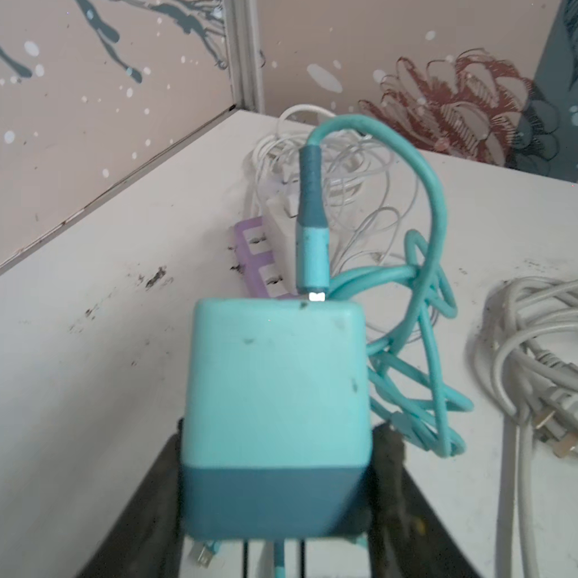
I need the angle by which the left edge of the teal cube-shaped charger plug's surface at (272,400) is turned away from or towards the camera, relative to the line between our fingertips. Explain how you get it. Normal (right, down, forward): x=0.08, y=-0.15, z=-0.98
Line between the fingertips: x=1.00, y=-0.01, z=0.05
Result: towards by 2°
